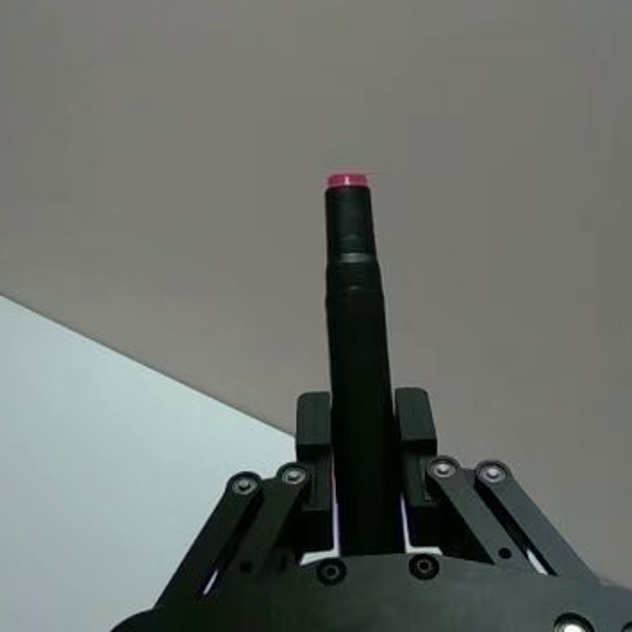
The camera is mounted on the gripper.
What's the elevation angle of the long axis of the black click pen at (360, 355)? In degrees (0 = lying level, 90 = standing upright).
40°
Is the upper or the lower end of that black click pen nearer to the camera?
Lower
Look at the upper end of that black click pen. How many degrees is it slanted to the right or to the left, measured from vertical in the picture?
4° left
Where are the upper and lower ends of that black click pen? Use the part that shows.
(349, 174) and (373, 554)
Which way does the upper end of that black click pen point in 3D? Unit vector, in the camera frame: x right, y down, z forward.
(-0.03, -0.93, 0.36)
